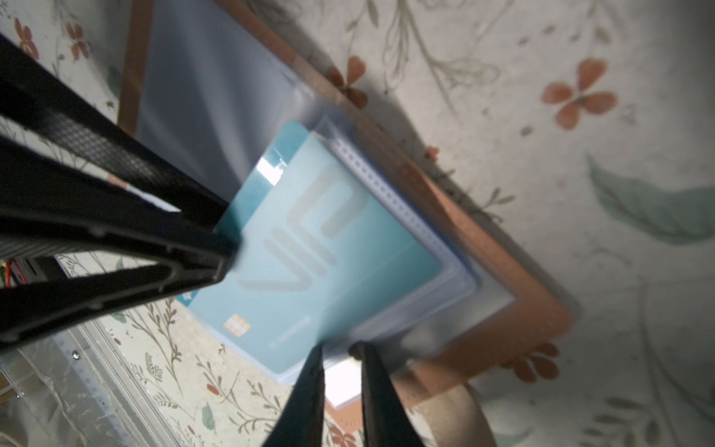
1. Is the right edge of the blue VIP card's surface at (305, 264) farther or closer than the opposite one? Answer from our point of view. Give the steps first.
Normal (right, down, forward): x=-0.17, y=0.38, z=-0.91
Result: closer
